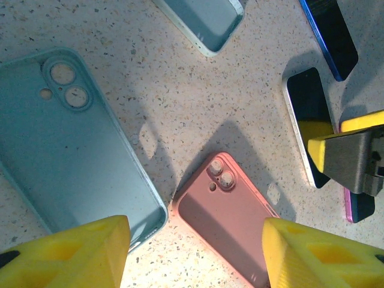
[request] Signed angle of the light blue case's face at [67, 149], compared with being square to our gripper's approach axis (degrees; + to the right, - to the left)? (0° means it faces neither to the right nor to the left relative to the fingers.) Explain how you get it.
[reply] Normal (right, down, forward): x=0.50, y=-0.05, z=-0.86
Fingers: x=0.02, y=-0.46, z=0.89
Result: 35
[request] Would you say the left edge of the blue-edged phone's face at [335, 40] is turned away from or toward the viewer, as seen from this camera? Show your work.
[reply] Normal (right, down, forward): x=0.49, y=-0.04, z=-0.87
Result: Toward
